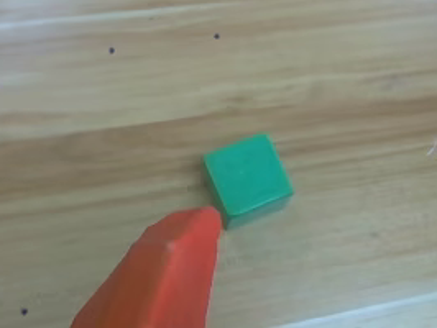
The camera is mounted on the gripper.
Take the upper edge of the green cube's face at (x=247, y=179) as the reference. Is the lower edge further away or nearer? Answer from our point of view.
Nearer
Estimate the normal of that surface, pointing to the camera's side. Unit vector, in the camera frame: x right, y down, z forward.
[0.03, -0.28, -0.96]
